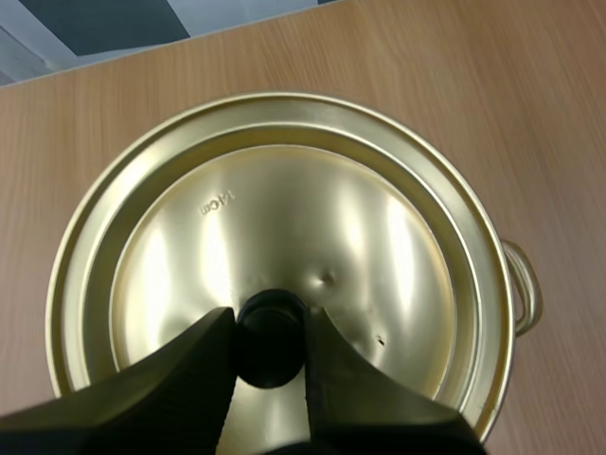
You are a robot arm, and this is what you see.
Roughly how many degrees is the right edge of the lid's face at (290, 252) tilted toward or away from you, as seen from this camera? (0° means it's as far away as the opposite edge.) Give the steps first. Normal (right, down, forward): x=-0.06, y=-0.06, z=-1.00
Result: 5° toward me
